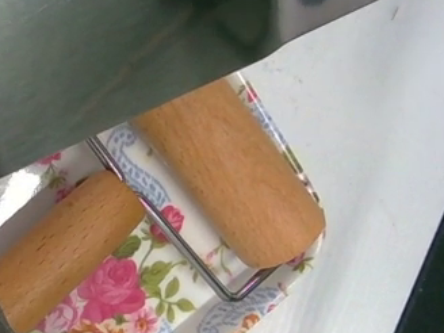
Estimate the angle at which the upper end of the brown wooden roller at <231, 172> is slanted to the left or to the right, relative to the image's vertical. 36 degrees left
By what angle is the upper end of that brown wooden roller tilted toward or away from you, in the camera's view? 22 degrees toward
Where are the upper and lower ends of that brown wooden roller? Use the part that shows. <173, 90> and <292, 257>
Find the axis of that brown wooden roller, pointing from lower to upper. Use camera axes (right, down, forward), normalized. x=-0.53, y=-0.77, z=-0.36
